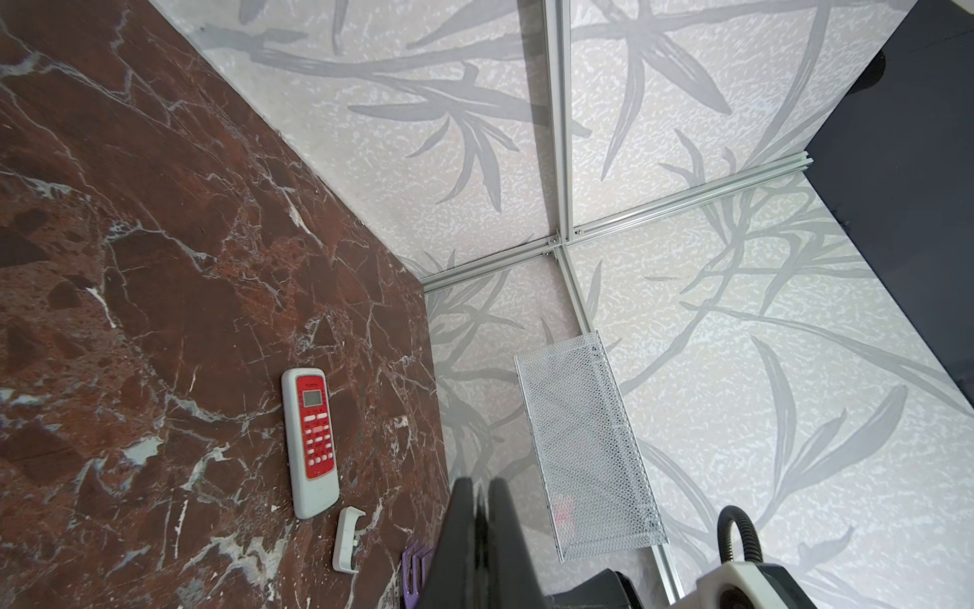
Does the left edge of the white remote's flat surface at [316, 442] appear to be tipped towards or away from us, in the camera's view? towards us
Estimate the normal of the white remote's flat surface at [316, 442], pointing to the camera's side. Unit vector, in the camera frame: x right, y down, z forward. [0.95, -0.27, -0.16]
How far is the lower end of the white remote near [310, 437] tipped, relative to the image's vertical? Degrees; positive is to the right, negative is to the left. 7
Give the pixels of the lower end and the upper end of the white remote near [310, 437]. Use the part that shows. [319, 514] and [302, 367]
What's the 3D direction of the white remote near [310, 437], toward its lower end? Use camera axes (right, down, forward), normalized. [0.24, 0.95, -0.21]
